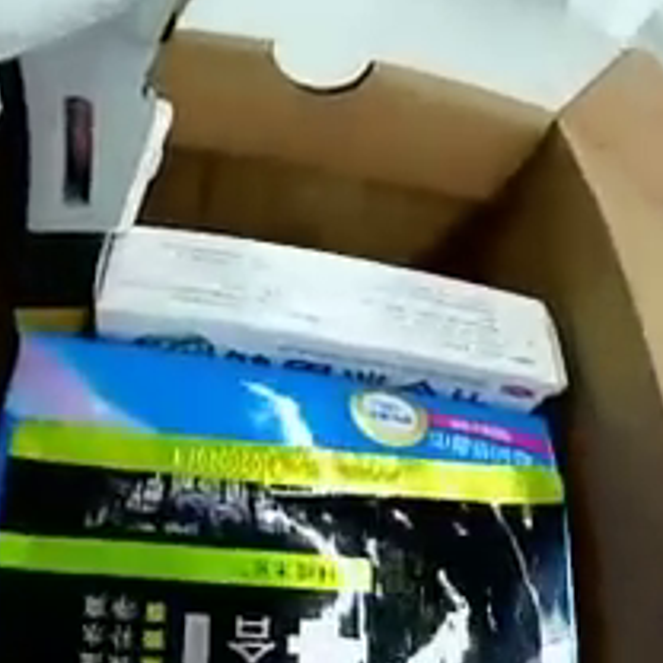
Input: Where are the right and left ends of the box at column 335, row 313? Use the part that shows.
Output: column 566, row 371 and column 100, row 272
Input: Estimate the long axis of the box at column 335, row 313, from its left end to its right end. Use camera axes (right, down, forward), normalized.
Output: [0.96, 0.19, 0.20]
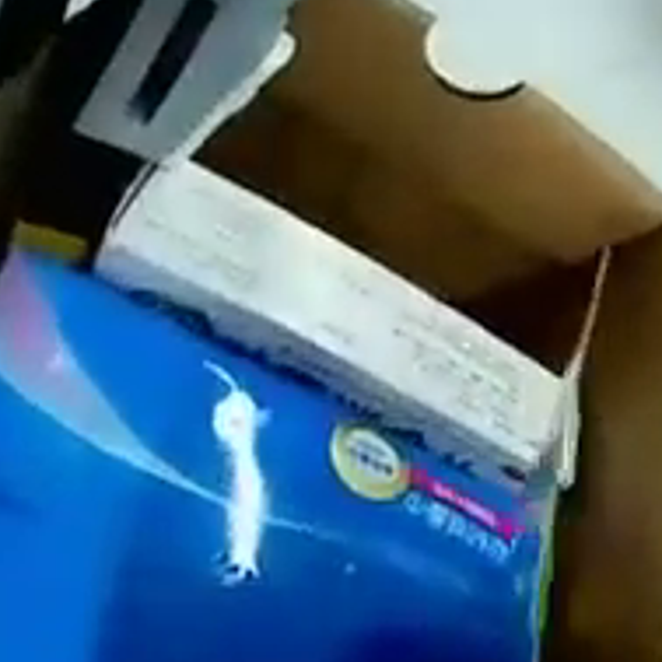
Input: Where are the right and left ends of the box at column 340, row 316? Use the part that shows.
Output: column 553, row 445 and column 124, row 203
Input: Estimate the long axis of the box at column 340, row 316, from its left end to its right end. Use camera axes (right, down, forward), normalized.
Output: [0.84, 0.49, 0.21]
